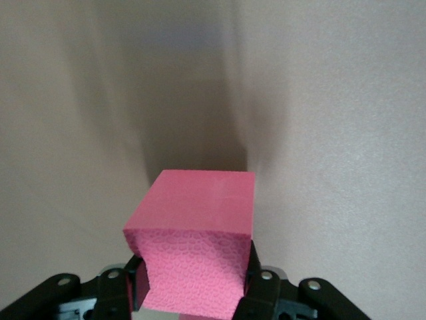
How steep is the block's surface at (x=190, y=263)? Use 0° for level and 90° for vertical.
6 degrees.
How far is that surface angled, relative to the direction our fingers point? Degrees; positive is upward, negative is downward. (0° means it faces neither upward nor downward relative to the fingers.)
-20
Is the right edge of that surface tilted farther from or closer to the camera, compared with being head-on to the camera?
Closer.
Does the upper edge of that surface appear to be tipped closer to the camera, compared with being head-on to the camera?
Yep.
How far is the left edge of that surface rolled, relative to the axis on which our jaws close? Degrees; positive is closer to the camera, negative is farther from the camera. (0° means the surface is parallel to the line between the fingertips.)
-8
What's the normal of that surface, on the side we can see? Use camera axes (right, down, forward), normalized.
x=-0.14, y=0.42, z=-0.90
